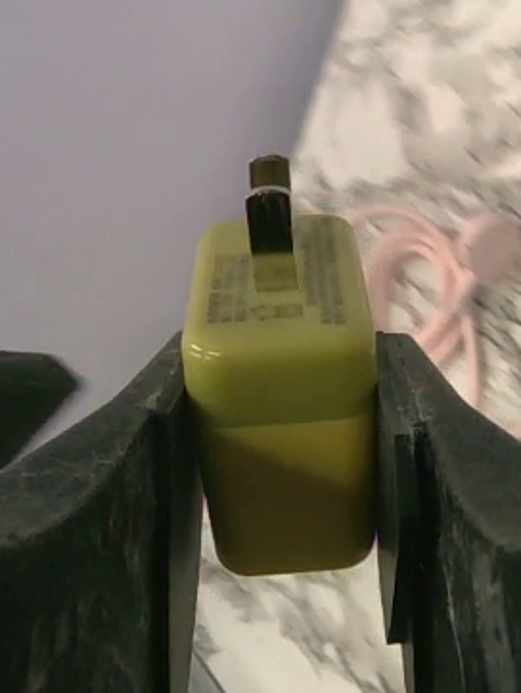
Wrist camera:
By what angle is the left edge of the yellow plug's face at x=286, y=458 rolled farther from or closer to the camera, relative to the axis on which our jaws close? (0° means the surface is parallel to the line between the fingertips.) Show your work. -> Normal (right, down, forward): (-0.06, 0.53, -0.84)
Line between the fingertips: (1.00, 0.00, -0.08)
Result: 0°.
